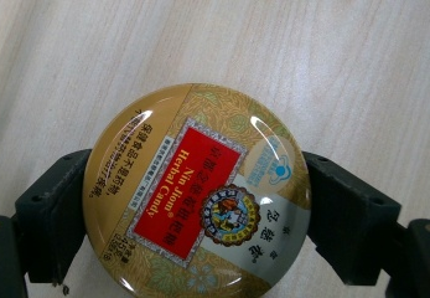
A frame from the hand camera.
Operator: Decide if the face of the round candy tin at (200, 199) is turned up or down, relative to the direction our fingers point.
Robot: Up.
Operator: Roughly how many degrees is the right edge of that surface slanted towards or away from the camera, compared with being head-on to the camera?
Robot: 5 deg away.
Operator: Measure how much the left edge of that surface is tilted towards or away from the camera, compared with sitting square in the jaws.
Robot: 2 deg away.
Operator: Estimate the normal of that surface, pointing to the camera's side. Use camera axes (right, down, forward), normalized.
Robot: [0.14, -0.03, -0.99]
